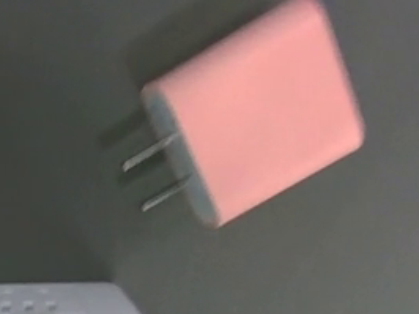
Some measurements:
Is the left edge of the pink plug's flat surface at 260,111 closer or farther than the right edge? Closer
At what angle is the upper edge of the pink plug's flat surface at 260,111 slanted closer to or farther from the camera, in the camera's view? Closer by 1°
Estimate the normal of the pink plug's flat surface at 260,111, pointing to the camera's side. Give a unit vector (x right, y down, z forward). [0.31, 0.07, -0.95]
